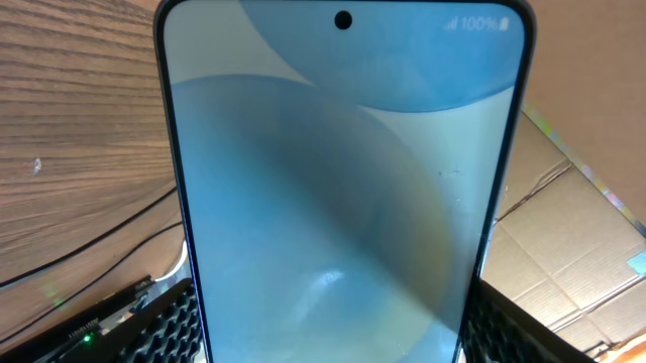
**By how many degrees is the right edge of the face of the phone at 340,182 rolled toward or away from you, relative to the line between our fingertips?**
toward by 1°

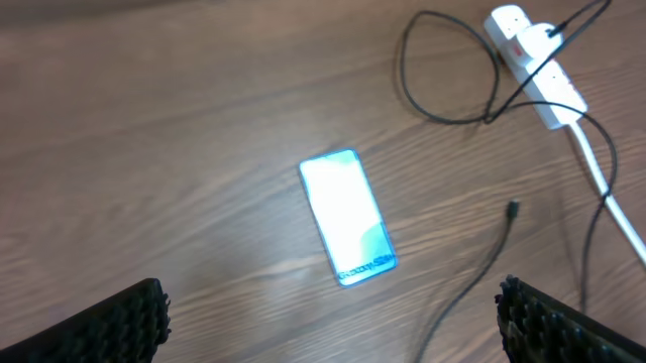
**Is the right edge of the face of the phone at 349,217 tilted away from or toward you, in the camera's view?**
away

